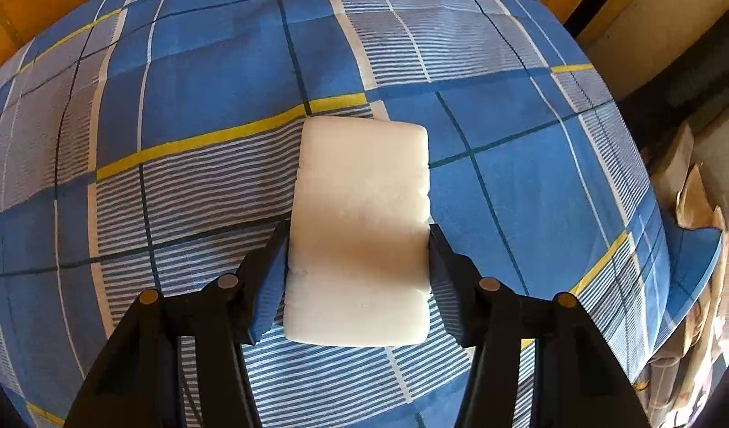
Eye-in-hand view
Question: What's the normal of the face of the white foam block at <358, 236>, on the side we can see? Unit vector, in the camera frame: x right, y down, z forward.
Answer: [0.09, -0.15, -0.98]

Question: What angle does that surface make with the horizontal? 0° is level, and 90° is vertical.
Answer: 5°

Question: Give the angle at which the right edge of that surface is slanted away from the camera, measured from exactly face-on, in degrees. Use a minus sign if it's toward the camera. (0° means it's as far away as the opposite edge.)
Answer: 4

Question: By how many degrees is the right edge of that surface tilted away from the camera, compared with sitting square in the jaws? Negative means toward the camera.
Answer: 4

